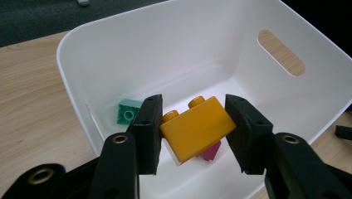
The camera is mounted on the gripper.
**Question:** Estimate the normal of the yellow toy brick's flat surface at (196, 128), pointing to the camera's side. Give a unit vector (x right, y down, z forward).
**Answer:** x=0.06, y=-0.40, z=-0.92

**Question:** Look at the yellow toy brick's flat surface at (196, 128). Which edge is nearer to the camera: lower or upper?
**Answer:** the lower edge

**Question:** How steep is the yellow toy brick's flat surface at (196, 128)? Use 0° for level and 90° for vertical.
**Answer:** 6°

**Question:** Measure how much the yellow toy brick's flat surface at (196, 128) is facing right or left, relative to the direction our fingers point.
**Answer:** right by 4°

